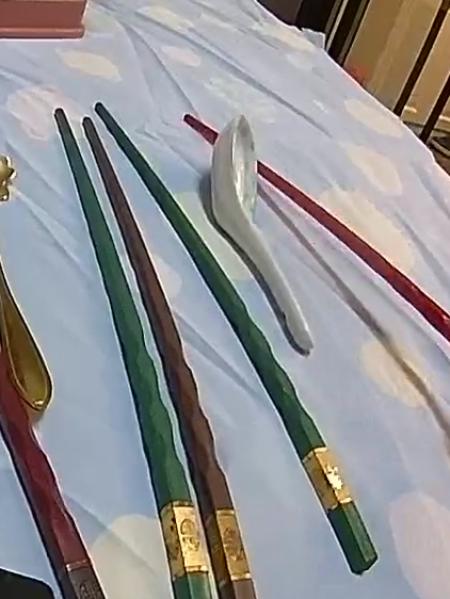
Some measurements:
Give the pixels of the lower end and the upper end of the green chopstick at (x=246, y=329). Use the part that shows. (x=367, y=570) and (x=96, y=104)
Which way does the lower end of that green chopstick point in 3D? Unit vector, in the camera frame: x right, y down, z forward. x=0.44, y=0.71, z=-0.55
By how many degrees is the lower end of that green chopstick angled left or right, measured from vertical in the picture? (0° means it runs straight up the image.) Right by 30 degrees.
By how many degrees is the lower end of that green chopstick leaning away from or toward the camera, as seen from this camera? Toward the camera by 36 degrees.
